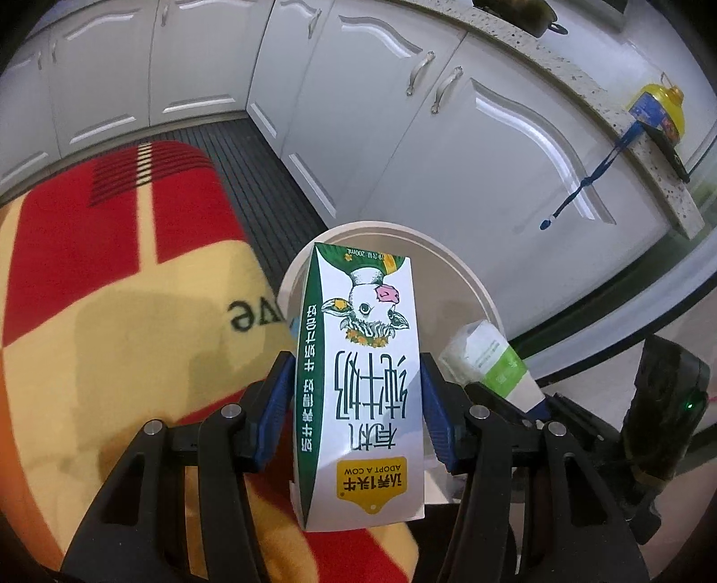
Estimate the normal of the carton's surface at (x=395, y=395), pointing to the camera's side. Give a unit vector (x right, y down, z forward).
[0.25, -0.44, -0.86]
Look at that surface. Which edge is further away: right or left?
Right.
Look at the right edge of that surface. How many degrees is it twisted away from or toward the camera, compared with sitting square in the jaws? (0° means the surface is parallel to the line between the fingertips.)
13 degrees away.
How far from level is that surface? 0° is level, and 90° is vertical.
10 degrees.
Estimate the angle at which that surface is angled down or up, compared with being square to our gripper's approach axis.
42 degrees up.
